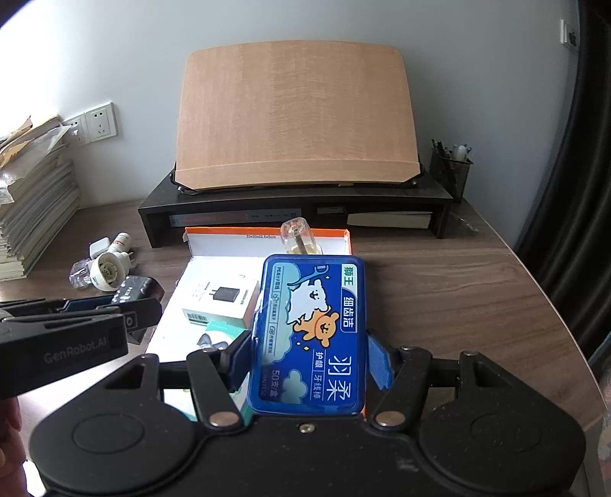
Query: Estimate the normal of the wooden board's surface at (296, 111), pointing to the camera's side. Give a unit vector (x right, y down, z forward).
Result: x=0.03, y=0.05, z=-1.00
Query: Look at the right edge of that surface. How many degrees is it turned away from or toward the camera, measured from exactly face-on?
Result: 0°
